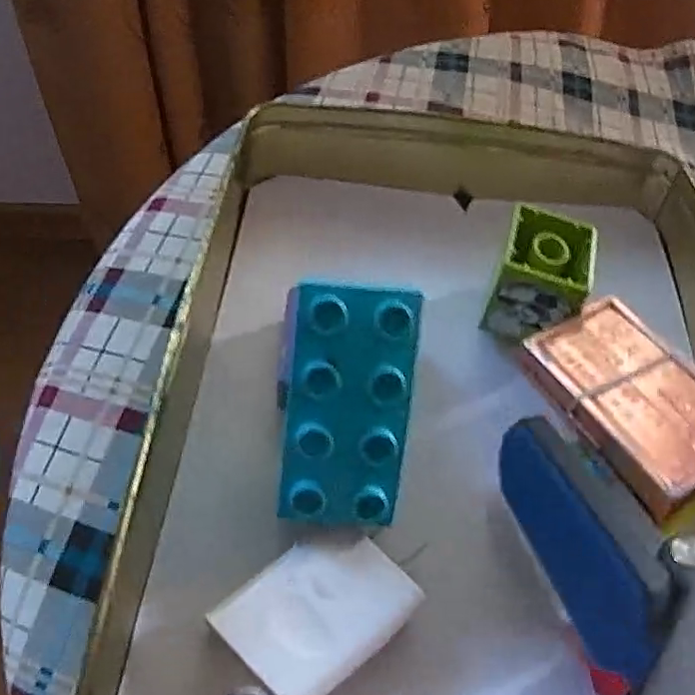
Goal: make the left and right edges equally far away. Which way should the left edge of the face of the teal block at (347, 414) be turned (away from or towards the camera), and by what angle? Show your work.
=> Normal (right, down, forward): x=0.05, y=0.17, z=-0.98
Result: turn it away from the camera by 3 degrees
